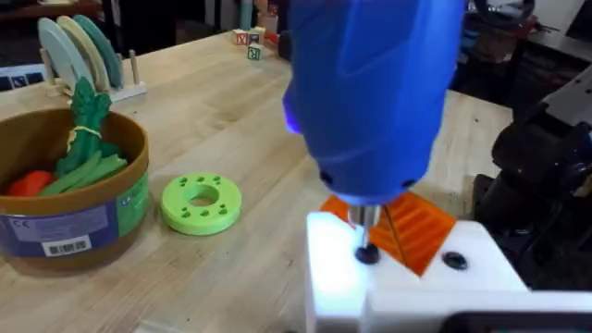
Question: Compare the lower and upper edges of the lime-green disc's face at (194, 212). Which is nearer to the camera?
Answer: The lower edge

